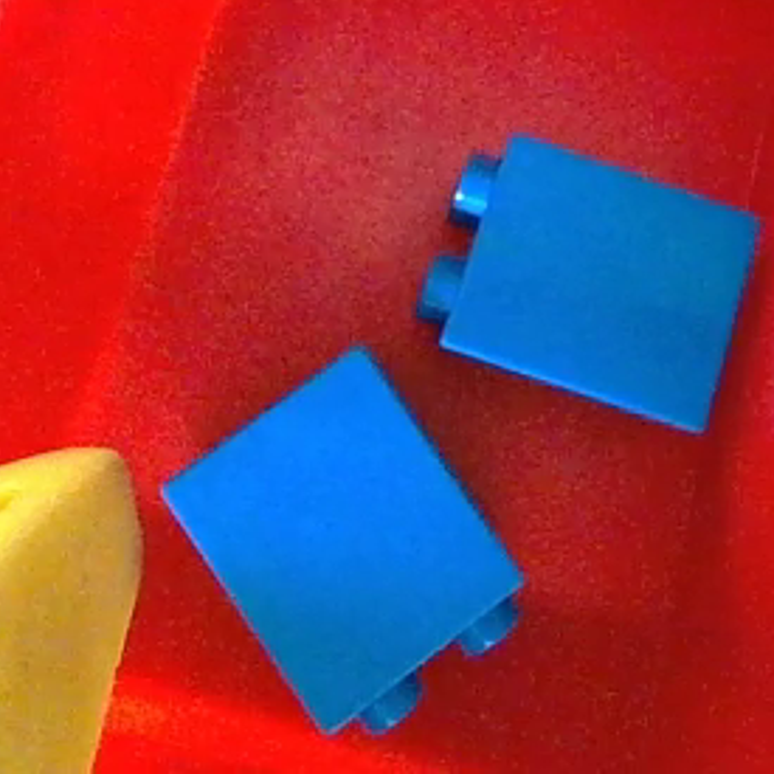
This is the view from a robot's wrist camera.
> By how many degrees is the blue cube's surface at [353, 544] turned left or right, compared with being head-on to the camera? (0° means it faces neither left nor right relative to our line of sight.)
left by 1°
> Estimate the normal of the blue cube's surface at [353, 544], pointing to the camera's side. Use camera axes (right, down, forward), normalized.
x=0.00, y=0.04, z=-1.00
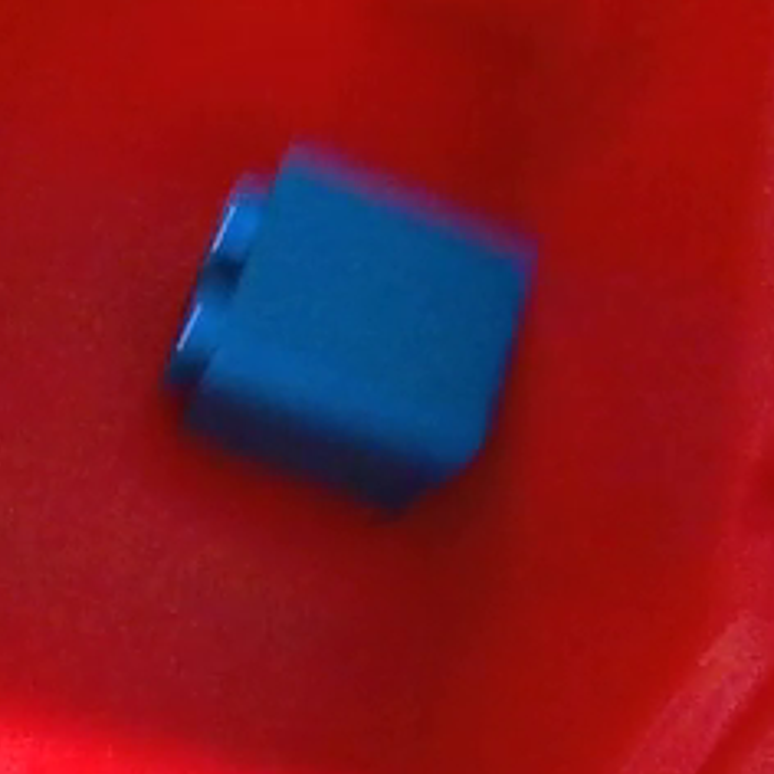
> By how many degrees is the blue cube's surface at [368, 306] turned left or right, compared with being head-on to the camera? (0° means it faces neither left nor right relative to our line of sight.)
right by 19°
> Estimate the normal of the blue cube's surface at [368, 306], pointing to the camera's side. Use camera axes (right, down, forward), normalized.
x=0.32, y=-0.34, z=-0.89
